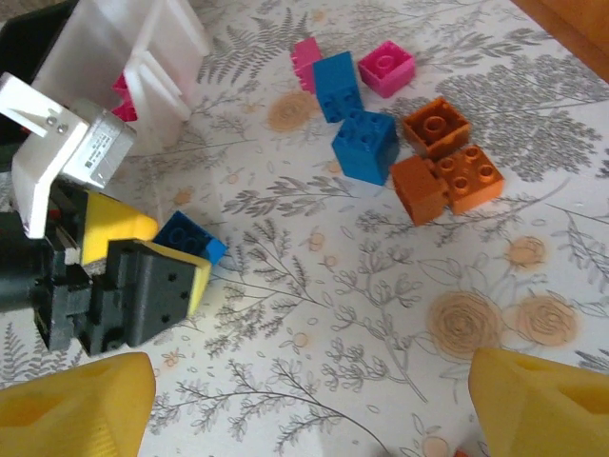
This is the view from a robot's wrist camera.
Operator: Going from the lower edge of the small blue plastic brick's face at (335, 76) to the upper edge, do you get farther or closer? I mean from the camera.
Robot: farther
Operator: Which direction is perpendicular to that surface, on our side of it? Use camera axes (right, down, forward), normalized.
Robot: [-0.33, -0.41, -0.85]
